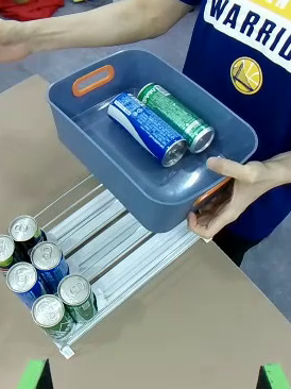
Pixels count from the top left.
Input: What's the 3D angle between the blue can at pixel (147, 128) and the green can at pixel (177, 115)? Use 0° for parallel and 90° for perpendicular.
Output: 4°
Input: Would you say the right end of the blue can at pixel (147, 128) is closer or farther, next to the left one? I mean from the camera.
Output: Closer
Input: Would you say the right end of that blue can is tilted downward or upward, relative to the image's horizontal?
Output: Down
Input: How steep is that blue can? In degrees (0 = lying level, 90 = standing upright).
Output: 1°
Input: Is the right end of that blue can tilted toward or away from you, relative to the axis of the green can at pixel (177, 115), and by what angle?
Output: 1° toward
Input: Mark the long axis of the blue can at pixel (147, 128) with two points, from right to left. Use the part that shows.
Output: (182, 156) and (112, 101)
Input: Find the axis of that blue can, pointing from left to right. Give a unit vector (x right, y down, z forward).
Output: x=0.68, y=0.63, z=-0.38
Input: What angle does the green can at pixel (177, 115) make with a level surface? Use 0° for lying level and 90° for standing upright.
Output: 2°
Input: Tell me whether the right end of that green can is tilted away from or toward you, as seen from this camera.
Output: Toward
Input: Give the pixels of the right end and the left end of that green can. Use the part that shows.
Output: (210, 144) and (143, 86)
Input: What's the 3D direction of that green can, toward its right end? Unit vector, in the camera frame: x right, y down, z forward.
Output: x=0.64, y=0.68, z=-0.35
